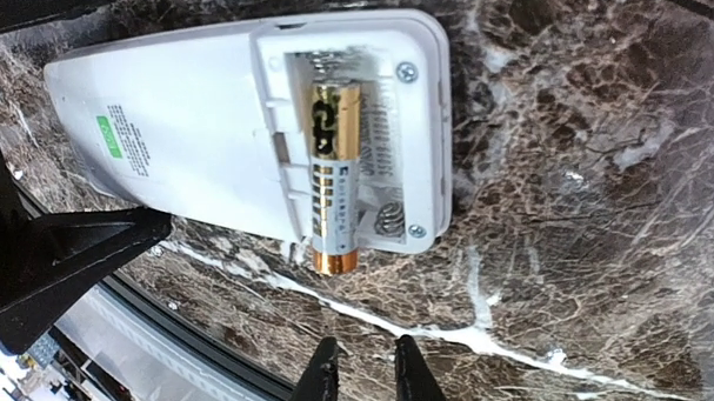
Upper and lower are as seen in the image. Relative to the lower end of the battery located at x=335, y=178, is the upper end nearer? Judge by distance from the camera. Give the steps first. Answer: Ends: upper x=338, y=81; lower x=333, y=274
Axis, lower to upper (right, down, forward): [0.04, -0.92, -0.39]
Result: Yes.
